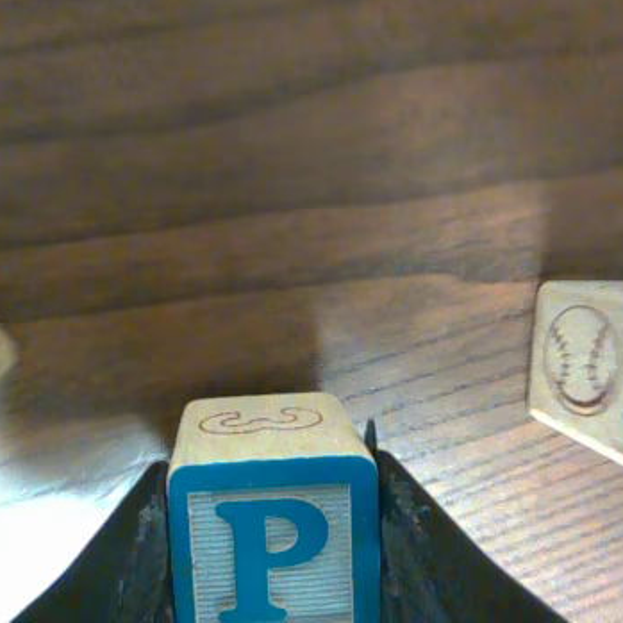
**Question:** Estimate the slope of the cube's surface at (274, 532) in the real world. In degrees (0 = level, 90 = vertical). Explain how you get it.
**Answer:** Normal (right, down, forward): [0.12, 0.05, -0.99]
Up: [0.24, 0.14, -0.96]
Result: 9°

